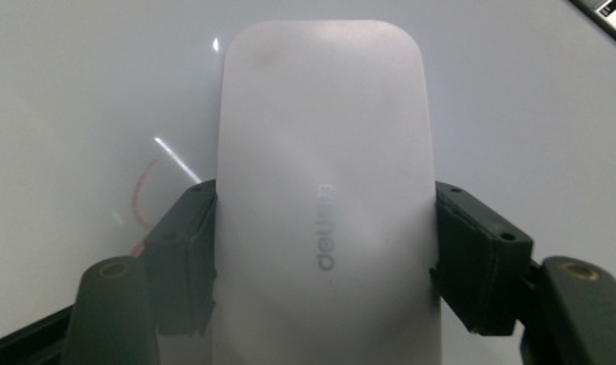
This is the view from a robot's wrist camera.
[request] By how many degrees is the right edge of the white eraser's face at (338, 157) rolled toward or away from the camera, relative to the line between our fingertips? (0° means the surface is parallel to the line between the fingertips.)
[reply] toward by 2 degrees
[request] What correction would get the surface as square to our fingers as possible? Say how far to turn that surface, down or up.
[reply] turn it down by 31 degrees
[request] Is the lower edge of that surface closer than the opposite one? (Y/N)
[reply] Y
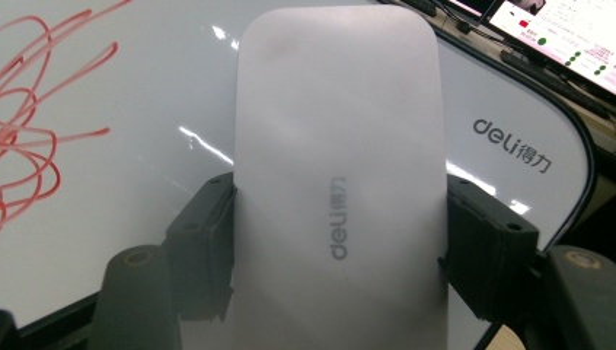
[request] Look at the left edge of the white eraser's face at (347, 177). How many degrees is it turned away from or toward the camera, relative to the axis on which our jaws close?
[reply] away by 3 degrees
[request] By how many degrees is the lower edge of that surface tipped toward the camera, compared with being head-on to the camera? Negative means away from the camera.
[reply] 6
